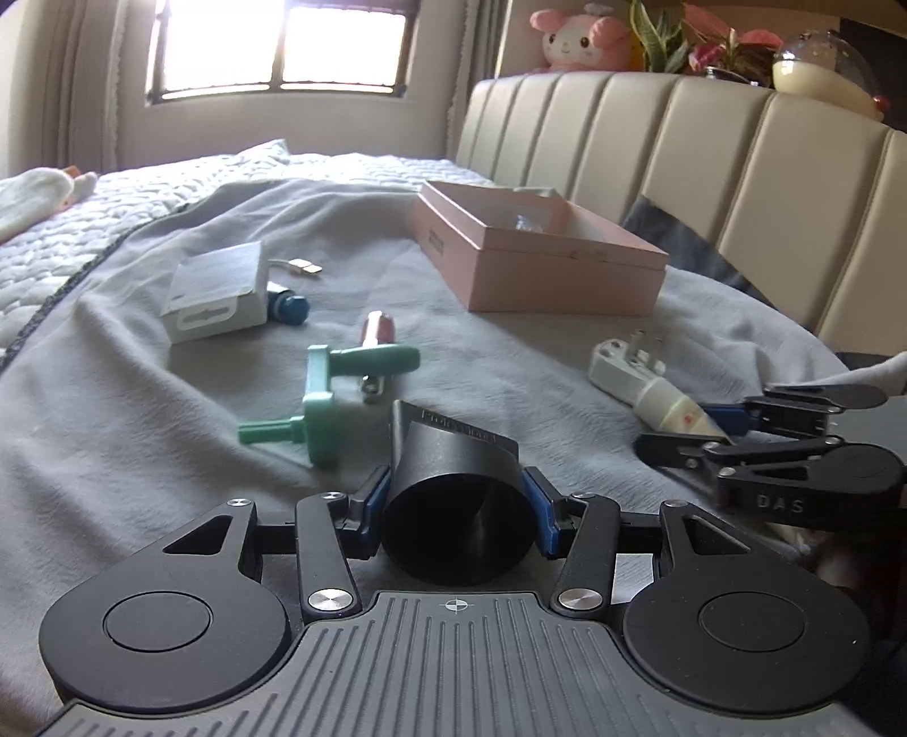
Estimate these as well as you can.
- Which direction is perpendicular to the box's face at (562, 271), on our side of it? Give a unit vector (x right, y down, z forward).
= [0.30, 0.52, -0.80]
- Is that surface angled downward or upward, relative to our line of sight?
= down
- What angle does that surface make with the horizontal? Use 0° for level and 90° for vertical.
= 88 degrees
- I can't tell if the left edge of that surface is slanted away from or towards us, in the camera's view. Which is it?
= towards
